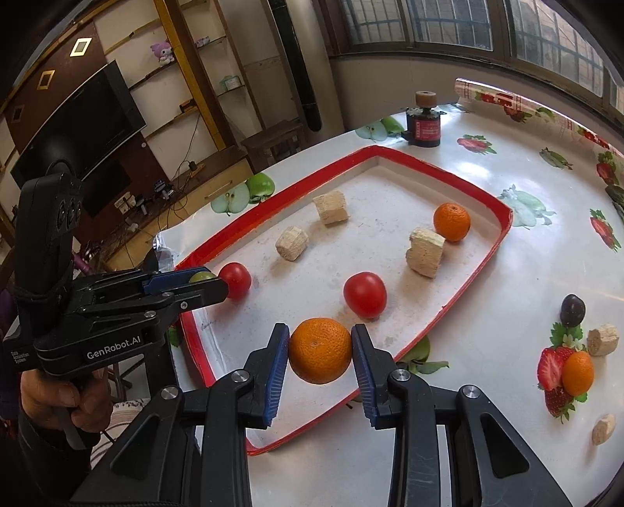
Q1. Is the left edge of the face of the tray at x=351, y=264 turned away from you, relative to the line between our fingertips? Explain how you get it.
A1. Normal (right, down, forward): [-0.24, -0.64, -0.73]
Line between the fingertips: [1.00, 0.00, -0.02]
Result: yep

